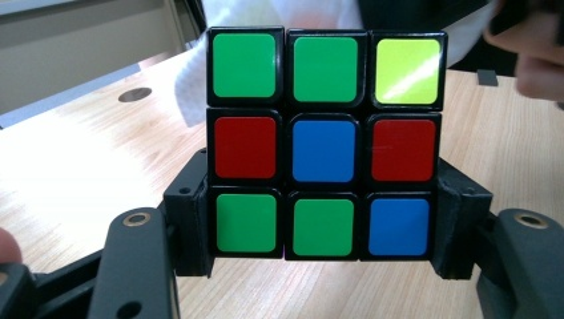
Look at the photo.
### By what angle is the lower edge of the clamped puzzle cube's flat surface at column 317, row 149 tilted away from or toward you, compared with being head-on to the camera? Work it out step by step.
Normal (right, down, forward): (-0.03, 0.11, -0.99)
Result: 5° away from me

